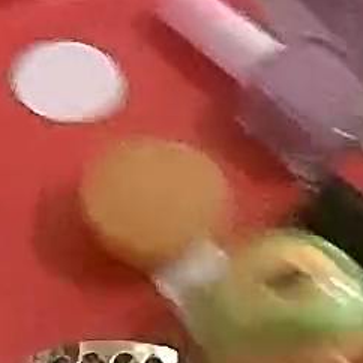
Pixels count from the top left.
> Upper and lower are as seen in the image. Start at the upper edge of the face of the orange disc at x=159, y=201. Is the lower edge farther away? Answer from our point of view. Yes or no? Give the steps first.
Normal (right, down, forward): x=0.15, y=-0.61, z=-0.78
Result: No.
